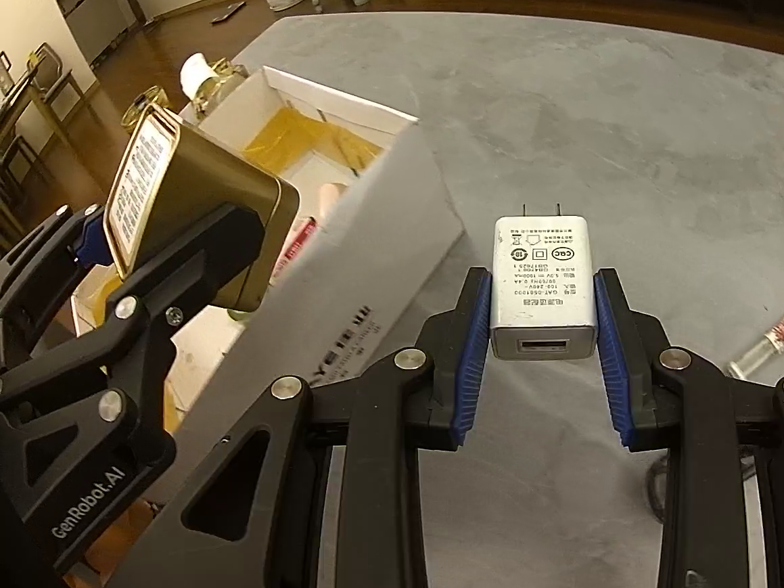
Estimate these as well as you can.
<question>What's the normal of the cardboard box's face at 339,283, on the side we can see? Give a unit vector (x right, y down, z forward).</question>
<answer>(0.74, 0.41, -0.54)</answer>
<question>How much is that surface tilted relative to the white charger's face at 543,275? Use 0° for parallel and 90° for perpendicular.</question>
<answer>90 deg</answer>
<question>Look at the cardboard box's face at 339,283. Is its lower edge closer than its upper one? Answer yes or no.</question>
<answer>No</answer>
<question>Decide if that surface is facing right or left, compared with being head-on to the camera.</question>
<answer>Right</answer>
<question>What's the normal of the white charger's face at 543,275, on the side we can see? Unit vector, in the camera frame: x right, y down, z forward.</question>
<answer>(-0.30, -0.52, -0.80)</answer>
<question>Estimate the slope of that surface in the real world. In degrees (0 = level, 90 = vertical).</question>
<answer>8 deg</answer>
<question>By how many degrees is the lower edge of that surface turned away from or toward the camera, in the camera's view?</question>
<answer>34 deg toward the camera</answer>
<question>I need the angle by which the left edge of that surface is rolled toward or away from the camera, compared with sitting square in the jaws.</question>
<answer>2 deg away from the camera</answer>
